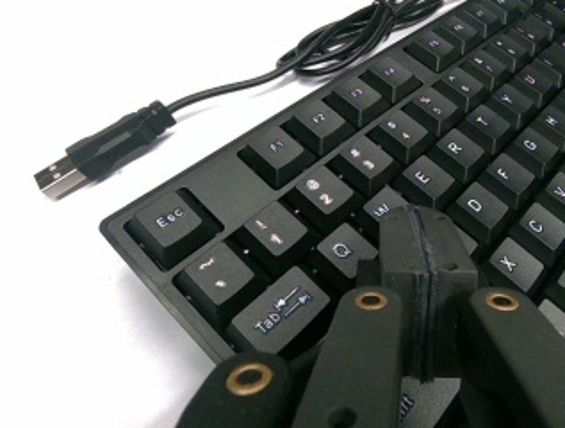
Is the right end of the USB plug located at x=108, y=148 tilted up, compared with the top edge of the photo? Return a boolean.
true
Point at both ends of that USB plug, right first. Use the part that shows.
x=165, y=110 and x=43, y=190
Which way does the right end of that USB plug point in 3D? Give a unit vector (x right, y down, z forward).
[0.73, -0.66, 0.20]
